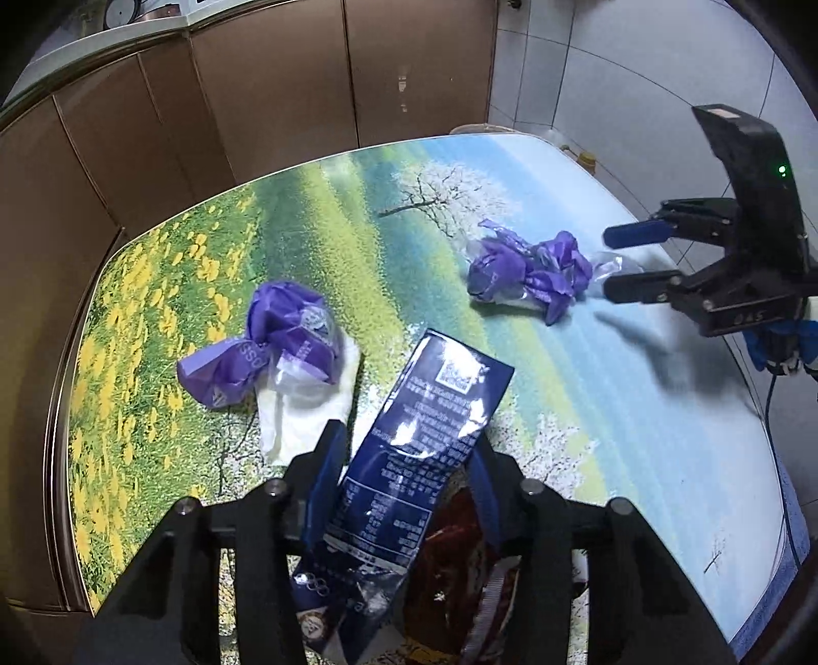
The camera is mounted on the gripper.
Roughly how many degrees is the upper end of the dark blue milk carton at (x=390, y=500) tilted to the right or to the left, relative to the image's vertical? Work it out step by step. Ends: upper (x=463, y=343); lower (x=308, y=646)
Result: To the right by 27 deg
